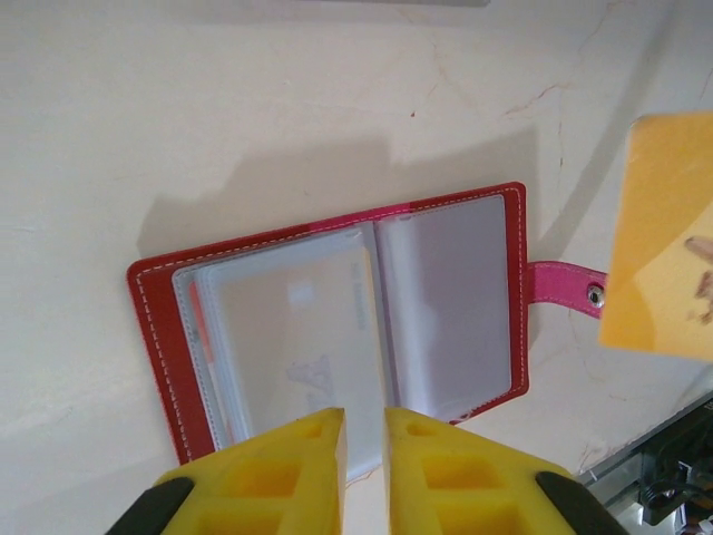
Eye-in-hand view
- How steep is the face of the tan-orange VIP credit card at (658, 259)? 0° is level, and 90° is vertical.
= 70 deg.
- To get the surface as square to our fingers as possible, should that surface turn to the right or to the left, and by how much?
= Turn it 41 deg to the right.
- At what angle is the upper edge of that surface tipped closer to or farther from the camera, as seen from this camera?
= 13 deg closer to the camera.
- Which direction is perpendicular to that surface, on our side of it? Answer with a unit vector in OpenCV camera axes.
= (-0.66, 0.23, -0.72)
